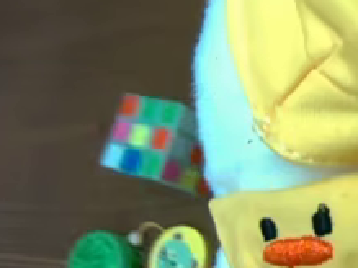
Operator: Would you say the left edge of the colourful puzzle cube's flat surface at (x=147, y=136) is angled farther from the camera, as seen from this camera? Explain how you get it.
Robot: Normal (right, down, forward): [-0.66, -0.28, -0.70]
Result: yep
